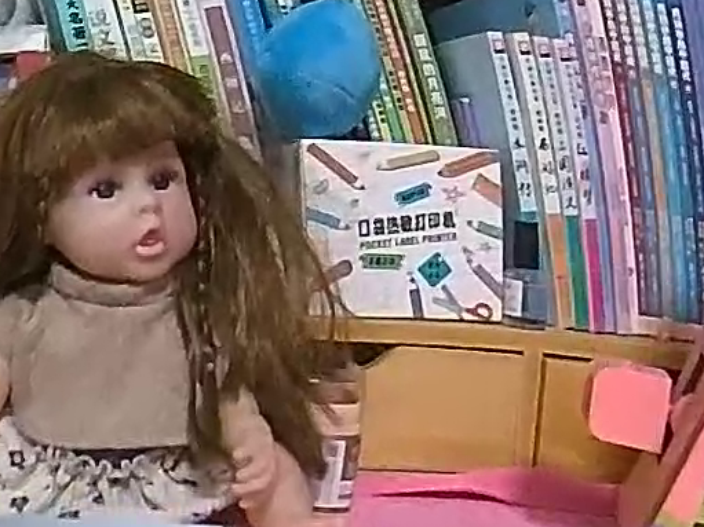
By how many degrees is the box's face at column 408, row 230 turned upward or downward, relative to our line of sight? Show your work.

Normal (right, down, forward): x=0.27, y=0.03, z=-0.96
Result: 0 deg

